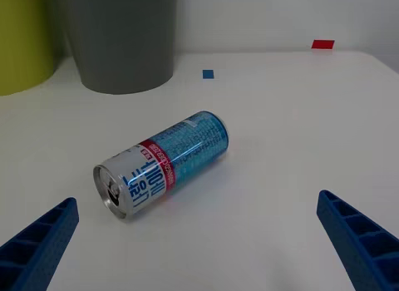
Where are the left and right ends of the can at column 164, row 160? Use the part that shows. column 102, row 200 and column 223, row 123
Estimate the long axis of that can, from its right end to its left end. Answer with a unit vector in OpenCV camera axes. x=-0.68, y=0.45, z=-0.59
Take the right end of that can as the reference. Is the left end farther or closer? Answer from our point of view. closer
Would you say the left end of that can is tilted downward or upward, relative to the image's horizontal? down
